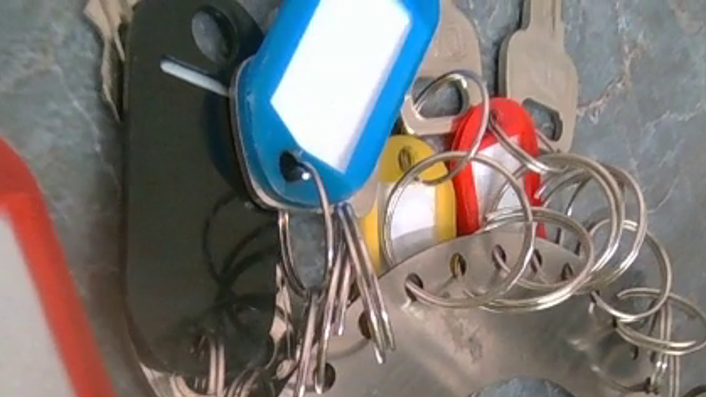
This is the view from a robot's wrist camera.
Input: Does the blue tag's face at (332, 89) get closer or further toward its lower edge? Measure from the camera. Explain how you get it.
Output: Normal (right, down, forward): (0.60, -0.16, -0.78)
Result: closer
